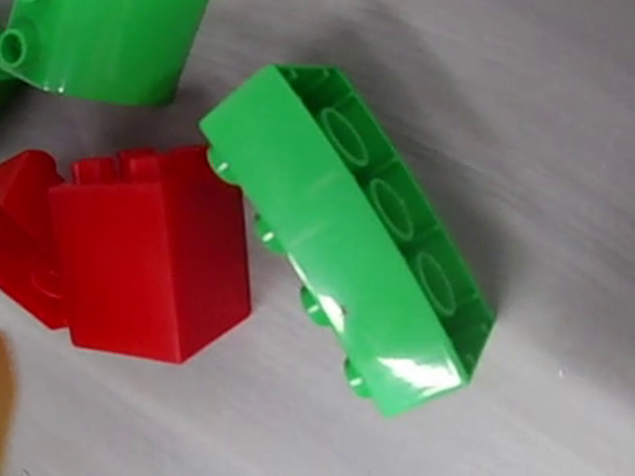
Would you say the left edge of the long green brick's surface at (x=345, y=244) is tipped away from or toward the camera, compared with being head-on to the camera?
away
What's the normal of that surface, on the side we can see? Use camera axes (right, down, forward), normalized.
[-0.37, 0.22, -0.90]
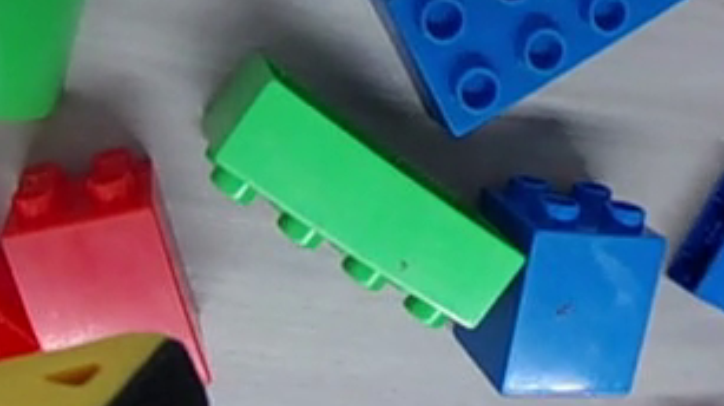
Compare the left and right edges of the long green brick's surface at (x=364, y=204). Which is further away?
right
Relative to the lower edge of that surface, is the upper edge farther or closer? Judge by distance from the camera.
closer
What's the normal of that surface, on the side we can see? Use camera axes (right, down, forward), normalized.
[0.24, 0.28, -0.93]
